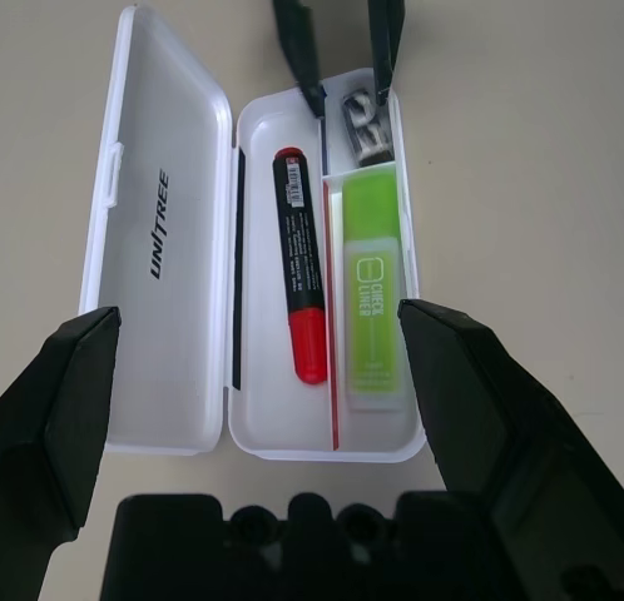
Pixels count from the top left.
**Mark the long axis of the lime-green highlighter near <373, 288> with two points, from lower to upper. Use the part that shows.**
<374, 409> and <371, 166>

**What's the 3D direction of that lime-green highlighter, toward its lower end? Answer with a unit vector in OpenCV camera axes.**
x=-0.02, y=0.96, z=-0.28

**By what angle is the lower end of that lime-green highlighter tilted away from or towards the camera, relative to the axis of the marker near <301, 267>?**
away by 2°

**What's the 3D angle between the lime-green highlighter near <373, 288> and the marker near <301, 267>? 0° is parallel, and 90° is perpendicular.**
7°

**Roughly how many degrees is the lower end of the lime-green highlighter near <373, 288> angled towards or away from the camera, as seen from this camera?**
towards by 19°

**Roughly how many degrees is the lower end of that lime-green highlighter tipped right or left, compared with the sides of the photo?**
right by 1°

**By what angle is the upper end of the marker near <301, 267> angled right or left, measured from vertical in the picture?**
left by 6°

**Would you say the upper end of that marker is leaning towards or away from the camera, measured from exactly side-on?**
away

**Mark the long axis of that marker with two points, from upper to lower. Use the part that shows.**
<289, 147> and <312, 384>

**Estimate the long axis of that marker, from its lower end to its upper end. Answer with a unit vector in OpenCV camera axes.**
x=-0.09, y=-0.94, z=0.33

